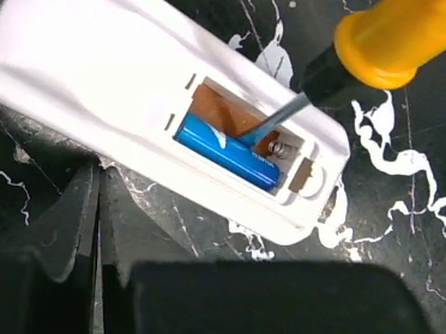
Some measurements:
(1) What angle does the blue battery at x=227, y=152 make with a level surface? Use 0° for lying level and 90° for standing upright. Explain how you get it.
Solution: Ends: right x=277, y=182; left x=181, y=125
Axis, left to right (right, down, forward): x=0.71, y=0.41, z=0.57
Up: x=0.56, y=0.24, z=-0.80
Result: 2°
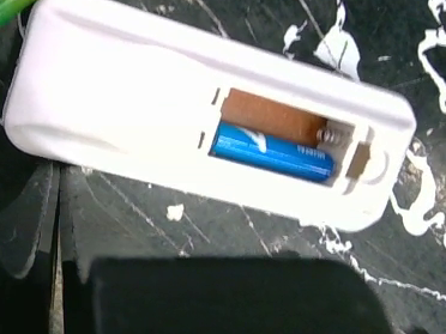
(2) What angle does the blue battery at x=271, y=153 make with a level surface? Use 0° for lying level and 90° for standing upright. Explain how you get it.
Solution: Ends: left x=215, y=136; right x=332, y=172
Axis, right to left (right, down, forward): x=-0.85, y=-0.25, z=-0.46
Up: x=0.46, y=0.28, z=-0.84
Result: 4°
